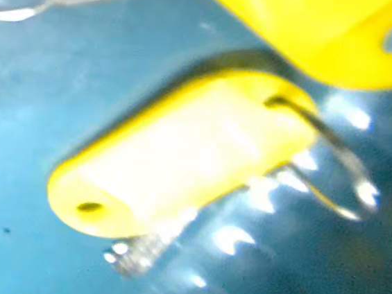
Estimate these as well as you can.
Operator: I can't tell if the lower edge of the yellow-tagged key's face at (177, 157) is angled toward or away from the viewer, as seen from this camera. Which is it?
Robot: away from the viewer
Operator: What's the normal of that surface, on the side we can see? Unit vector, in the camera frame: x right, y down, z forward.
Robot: [0.36, 0.71, -0.61]
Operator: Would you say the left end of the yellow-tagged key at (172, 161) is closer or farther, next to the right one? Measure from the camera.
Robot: farther
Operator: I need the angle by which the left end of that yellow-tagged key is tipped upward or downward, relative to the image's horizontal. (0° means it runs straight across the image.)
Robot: downward by 31 degrees
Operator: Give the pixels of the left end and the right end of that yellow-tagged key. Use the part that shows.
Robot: (64, 226) and (297, 86)
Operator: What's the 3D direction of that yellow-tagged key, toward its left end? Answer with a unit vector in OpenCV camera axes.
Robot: [-0.76, 0.60, 0.25]
